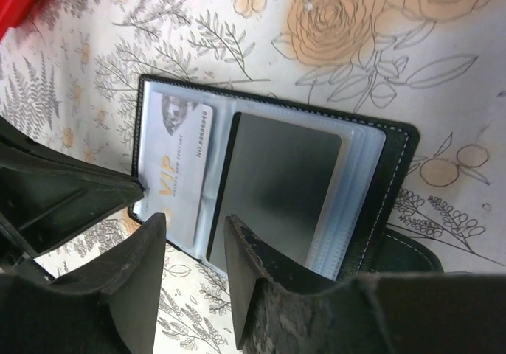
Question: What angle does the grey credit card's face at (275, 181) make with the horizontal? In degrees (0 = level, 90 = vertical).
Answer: 1 degree.

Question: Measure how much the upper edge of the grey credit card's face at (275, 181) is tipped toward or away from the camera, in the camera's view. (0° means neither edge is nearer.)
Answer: 7 degrees toward.

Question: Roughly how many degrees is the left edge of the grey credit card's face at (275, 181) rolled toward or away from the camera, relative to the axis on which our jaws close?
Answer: 41 degrees away.

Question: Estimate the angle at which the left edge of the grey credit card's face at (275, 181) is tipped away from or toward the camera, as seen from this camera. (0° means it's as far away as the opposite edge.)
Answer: 28 degrees away.

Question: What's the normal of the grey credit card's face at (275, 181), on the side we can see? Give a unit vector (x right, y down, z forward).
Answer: (-0.52, 0.10, -0.85)

